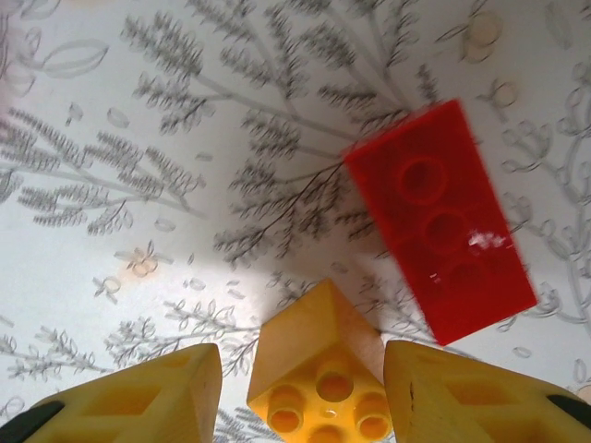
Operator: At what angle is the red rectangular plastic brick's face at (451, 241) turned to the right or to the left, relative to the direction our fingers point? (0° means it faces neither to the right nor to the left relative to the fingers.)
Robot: to the left by 2°
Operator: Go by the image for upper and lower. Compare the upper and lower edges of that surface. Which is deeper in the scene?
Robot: the lower edge
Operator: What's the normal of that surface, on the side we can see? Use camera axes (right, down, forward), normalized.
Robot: [-0.03, 0.23, -0.97]
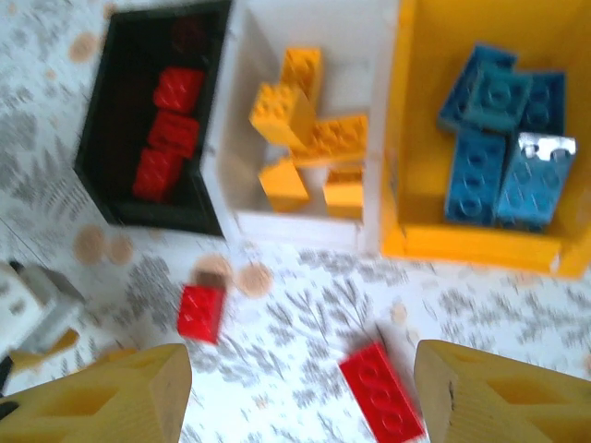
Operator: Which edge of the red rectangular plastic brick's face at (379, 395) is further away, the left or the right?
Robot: the left edge
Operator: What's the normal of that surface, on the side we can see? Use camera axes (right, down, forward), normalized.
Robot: [-0.36, -0.17, -0.92]
